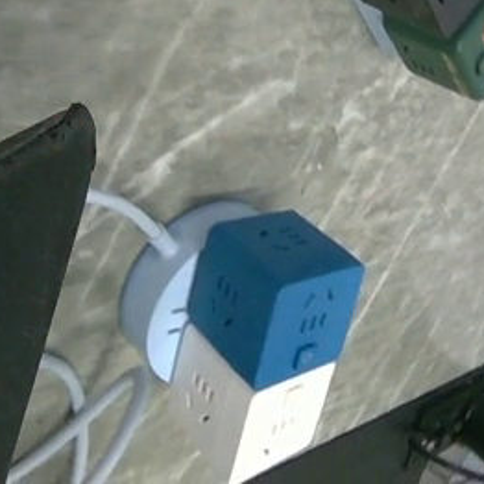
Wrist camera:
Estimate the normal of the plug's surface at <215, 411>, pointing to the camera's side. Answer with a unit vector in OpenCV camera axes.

[-0.76, 0.21, -0.61]

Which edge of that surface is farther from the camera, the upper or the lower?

Lower.

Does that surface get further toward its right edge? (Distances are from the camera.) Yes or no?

No.

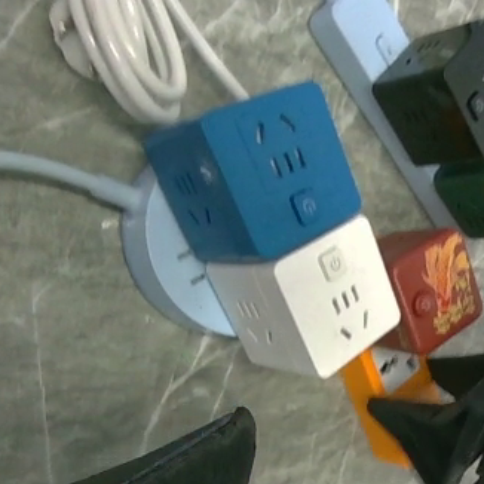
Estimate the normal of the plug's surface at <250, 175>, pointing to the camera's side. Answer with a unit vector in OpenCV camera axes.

[0.44, -0.01, -0.90]

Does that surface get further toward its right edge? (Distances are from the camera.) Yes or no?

Yes.

